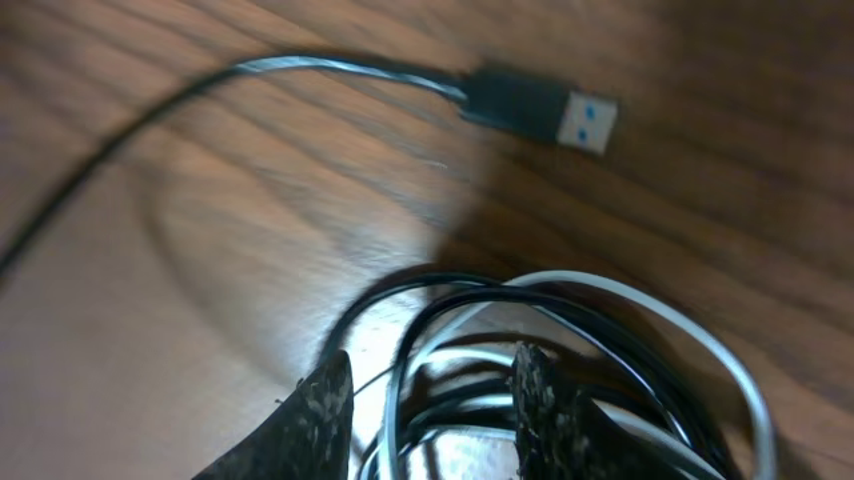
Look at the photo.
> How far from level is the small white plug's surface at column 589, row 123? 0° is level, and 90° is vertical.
0°
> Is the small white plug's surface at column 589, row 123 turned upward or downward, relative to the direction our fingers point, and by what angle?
18° upward
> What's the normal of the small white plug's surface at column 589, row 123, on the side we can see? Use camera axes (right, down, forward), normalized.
x=-0.18, y=0.11, z=-0.98
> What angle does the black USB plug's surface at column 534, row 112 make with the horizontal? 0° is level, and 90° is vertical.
0°
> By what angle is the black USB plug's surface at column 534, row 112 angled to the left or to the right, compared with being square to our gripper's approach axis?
11° to the left
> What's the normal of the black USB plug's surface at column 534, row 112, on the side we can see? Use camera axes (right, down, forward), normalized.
x=-0.19, y=0.11, z=-0.98
